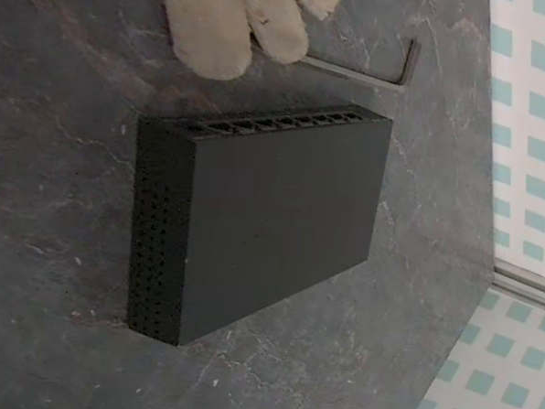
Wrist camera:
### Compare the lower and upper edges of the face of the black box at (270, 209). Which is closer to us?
The upper edge

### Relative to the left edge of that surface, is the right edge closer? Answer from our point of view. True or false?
False

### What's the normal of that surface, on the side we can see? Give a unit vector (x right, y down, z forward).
x=0.79, y=0.32, z=-0.53

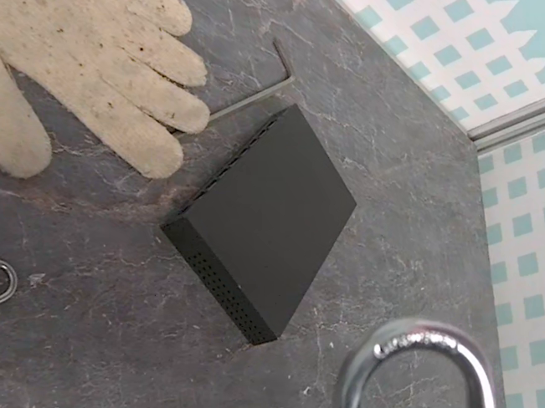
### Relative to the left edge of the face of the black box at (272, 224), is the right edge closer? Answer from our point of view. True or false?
False

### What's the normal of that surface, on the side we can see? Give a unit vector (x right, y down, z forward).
x=0.69, y=-0.29, z=-0.66

